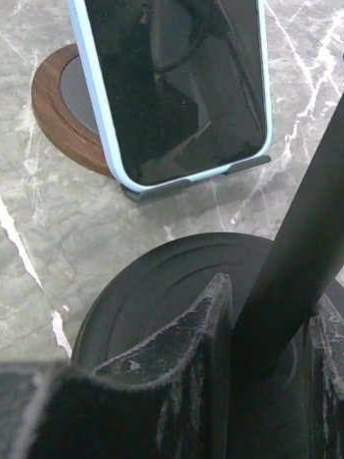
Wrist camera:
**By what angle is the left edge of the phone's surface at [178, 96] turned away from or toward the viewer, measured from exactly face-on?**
Toward by 27°

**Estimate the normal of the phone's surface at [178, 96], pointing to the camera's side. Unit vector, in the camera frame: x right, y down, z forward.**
[0.45, 0.33, -0.83]

